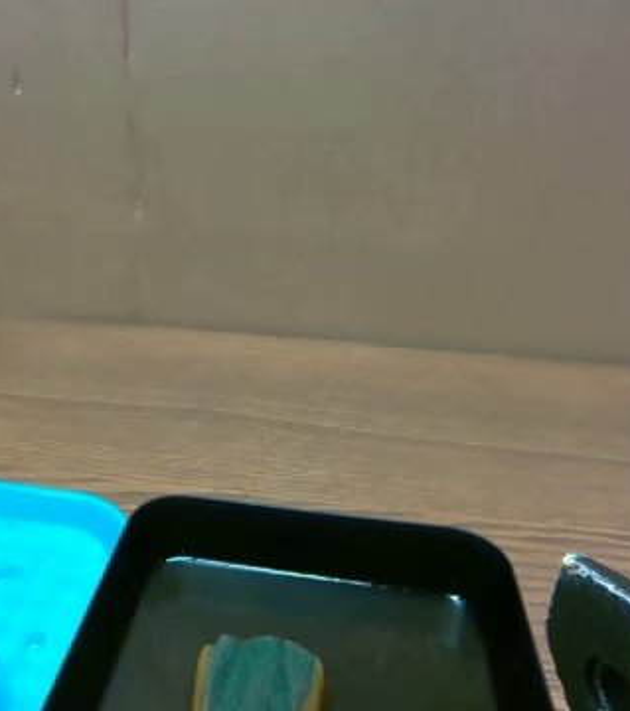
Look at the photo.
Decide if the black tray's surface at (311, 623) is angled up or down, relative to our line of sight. up
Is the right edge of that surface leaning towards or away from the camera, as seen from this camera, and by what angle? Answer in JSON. {"direction": "away", "degrees": 7}
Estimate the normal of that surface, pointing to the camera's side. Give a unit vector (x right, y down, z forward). (0.08, -0.90, -0.43)
